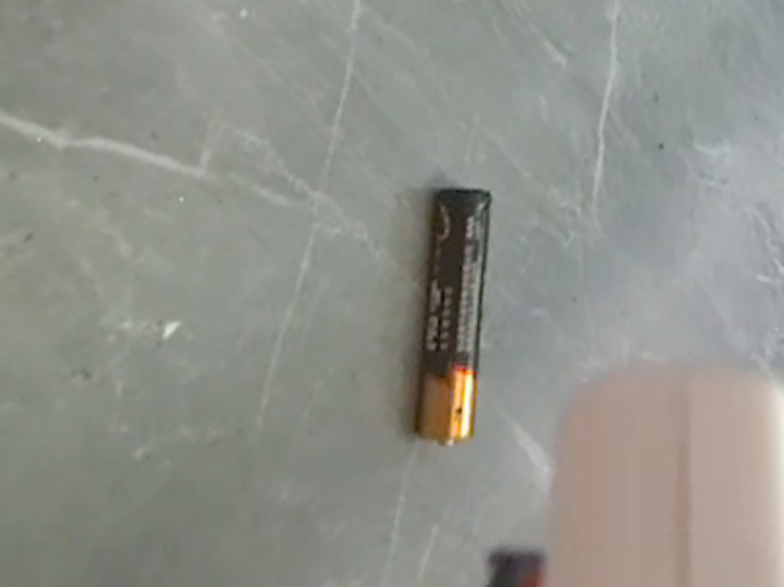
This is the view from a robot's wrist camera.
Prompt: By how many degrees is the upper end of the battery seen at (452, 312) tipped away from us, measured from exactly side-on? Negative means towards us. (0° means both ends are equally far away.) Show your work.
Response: Ends: upper (463, 188); lower (441, 442)
Axis, lower to upper (right, down, forward): [0.08, -1.00, 0.04]
Result: 2

